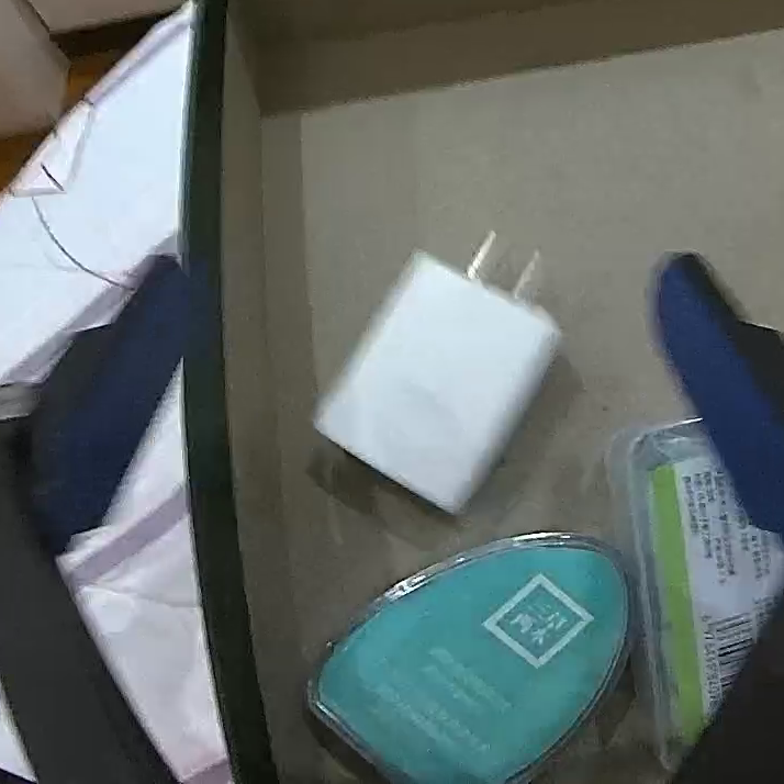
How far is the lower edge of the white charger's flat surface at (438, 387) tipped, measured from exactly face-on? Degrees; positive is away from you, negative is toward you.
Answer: -7
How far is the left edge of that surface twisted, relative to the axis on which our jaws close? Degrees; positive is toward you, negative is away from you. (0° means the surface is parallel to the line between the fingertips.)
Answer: -7
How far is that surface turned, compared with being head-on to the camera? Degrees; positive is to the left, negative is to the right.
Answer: 4
